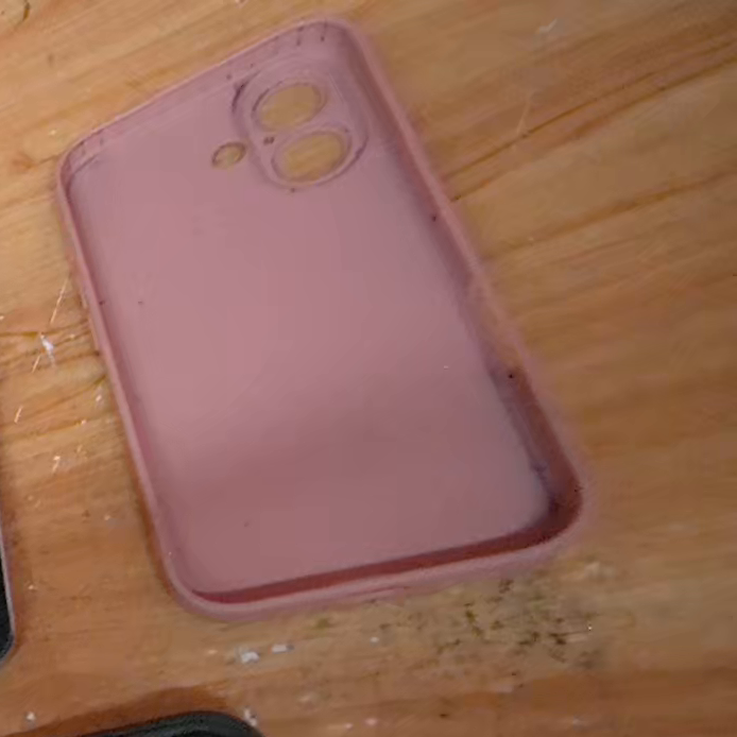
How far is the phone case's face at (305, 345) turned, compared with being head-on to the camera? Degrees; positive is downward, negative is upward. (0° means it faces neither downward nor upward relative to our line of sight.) -31
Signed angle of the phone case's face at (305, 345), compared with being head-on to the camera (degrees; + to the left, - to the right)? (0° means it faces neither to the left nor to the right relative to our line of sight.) -6
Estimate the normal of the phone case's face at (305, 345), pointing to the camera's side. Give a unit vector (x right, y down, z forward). [0.14, -0.49, -0.86]
